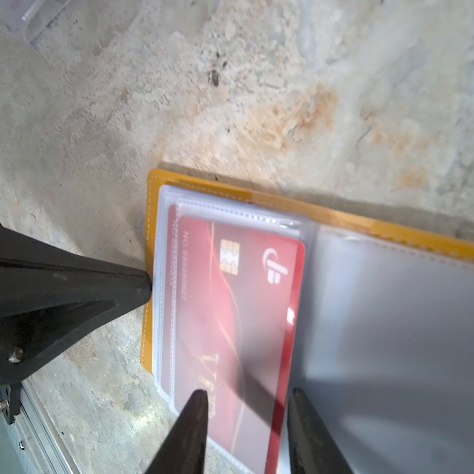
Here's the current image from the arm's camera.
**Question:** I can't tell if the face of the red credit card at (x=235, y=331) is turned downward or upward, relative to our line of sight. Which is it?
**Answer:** Down

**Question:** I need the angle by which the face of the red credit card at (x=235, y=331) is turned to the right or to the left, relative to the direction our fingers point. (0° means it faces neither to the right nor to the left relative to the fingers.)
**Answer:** Left by 39°

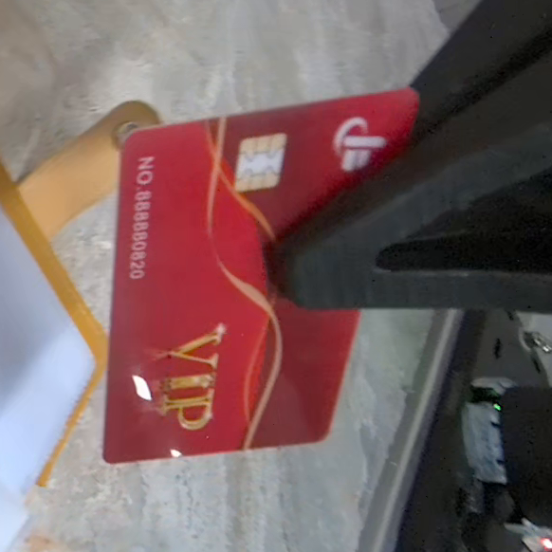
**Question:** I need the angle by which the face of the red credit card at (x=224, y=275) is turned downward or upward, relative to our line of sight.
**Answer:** Down by 32°

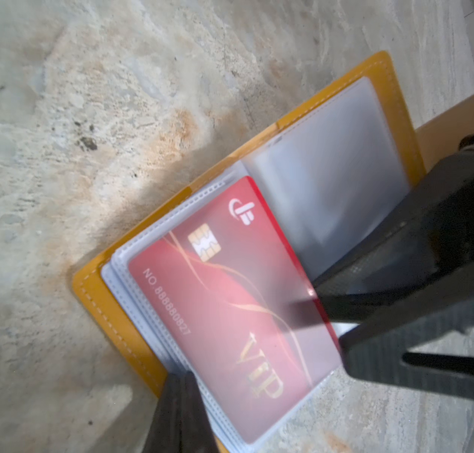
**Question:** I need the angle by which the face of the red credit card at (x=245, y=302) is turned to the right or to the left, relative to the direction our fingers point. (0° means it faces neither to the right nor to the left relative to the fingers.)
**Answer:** Right by 12°

